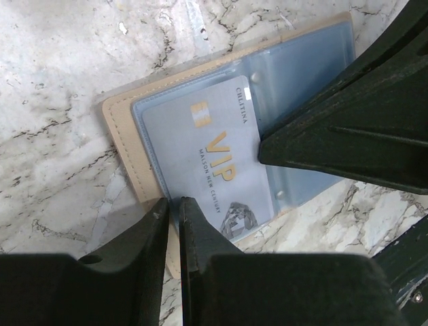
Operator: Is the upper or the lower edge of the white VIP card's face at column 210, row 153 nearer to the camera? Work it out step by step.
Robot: Normal (right, down, forward): (0.43, 0.21, -0.88)
Result: upper
